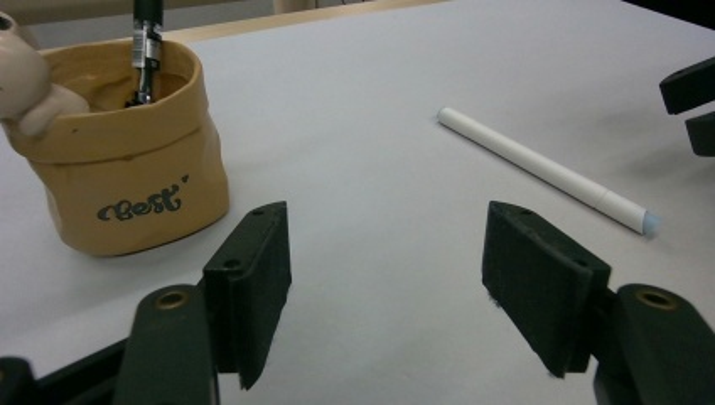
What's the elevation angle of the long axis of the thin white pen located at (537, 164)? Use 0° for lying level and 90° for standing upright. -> 1 degree
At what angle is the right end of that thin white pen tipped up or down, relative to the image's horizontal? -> 28 degrees down
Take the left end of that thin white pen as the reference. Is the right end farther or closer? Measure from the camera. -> Closer
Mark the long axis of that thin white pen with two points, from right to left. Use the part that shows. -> (657, 229) and (439, 112)
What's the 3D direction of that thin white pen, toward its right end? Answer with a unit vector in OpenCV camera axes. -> [0.65, 0.54, -0.53]
